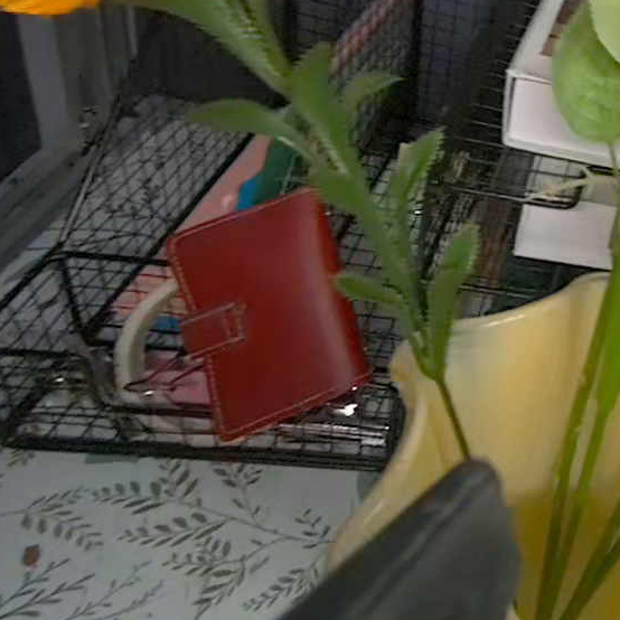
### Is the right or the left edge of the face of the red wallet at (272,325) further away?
the left edge

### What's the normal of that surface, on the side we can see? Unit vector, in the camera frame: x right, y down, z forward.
(-0.37, 0.12, -0.92)

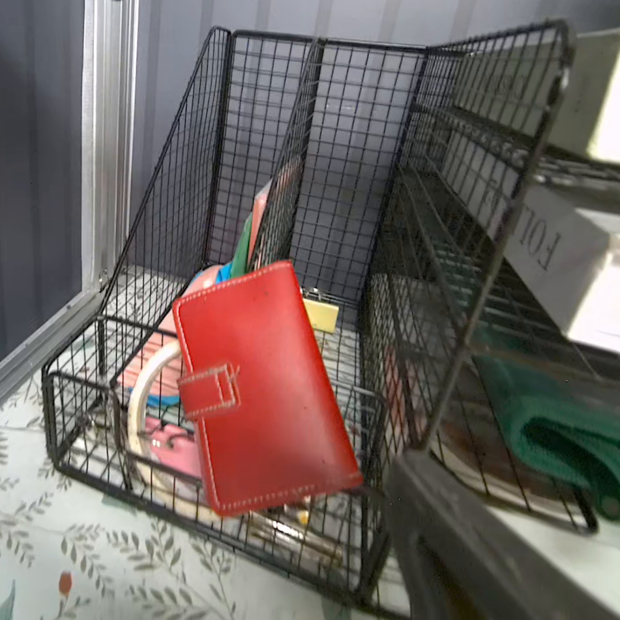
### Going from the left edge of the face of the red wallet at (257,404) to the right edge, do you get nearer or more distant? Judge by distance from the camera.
nearer

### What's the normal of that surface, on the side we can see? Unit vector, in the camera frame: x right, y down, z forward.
(-0.14, -0.20, -0.97)

